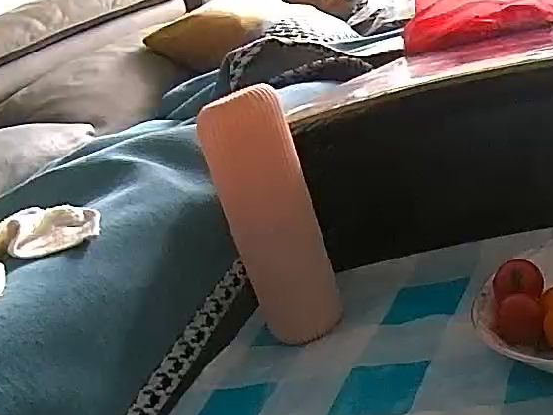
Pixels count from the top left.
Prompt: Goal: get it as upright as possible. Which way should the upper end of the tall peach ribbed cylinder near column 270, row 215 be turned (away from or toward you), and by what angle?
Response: Turn it 2 deg away from me

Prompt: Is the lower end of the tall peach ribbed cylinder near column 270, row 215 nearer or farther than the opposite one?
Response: Farther

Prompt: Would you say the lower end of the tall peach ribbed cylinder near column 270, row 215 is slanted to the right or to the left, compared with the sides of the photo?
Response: To the right

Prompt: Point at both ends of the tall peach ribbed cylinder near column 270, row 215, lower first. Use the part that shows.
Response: column 313, row 339 and column 233, row 93

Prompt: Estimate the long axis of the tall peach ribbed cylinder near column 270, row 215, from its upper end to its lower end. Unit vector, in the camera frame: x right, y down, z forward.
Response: x=0.33, y=0.91, z=0.24

